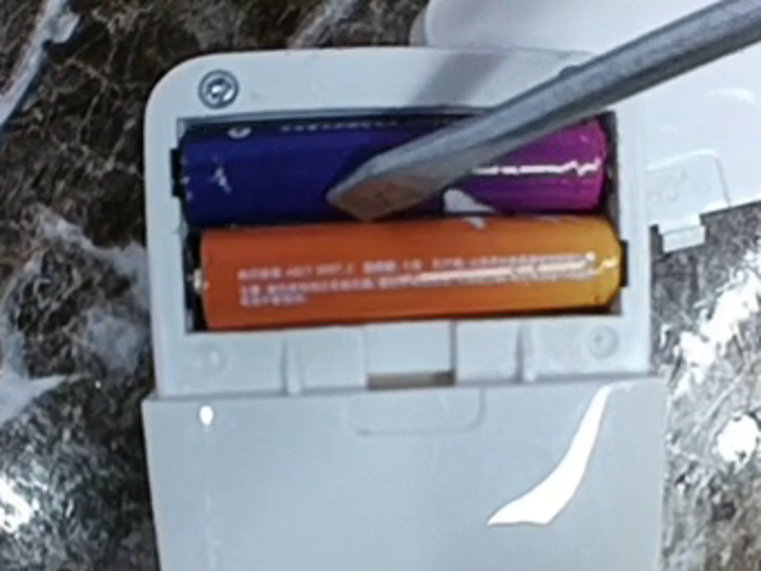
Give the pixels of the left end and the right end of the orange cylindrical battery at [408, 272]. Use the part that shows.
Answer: [195, 280] and [621, 268]
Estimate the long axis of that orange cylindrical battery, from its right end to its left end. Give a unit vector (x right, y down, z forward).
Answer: (-1.00, 0.03, -0.08)
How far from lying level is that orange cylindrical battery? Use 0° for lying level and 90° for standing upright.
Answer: 1°
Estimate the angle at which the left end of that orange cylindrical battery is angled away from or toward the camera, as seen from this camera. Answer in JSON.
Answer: {"direction": "toward", "degrees": 7}
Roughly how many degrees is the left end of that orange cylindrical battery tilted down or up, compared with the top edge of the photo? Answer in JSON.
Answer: {"direction": "down", "degrees": 2}
